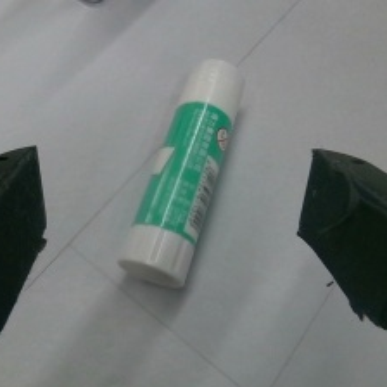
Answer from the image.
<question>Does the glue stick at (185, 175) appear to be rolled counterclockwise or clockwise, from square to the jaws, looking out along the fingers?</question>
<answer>CW.</answer>
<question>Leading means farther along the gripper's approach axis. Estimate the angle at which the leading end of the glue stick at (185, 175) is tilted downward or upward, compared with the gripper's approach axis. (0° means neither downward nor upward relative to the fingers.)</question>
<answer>Up by 49 degrees.</answer>
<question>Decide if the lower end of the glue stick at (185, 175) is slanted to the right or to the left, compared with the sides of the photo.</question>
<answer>Left.</answer>
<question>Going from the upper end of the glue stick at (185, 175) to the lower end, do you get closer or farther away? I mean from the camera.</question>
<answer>Closer.</answer>
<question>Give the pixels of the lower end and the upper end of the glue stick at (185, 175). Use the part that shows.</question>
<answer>(148, 282) and (223, 61)</answer>
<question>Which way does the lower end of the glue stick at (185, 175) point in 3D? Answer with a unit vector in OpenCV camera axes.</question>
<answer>(-0.27, 0.86, -0.44)</answer>
